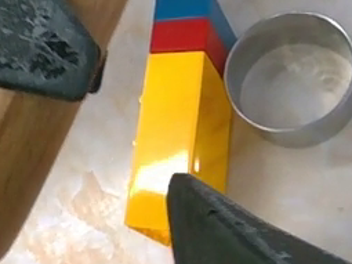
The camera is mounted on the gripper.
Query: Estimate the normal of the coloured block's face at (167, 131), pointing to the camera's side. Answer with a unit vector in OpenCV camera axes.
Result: (-0.29, -0.33, -0.90)
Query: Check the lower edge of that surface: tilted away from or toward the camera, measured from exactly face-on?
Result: Toward.
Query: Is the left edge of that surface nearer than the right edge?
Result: Nope.
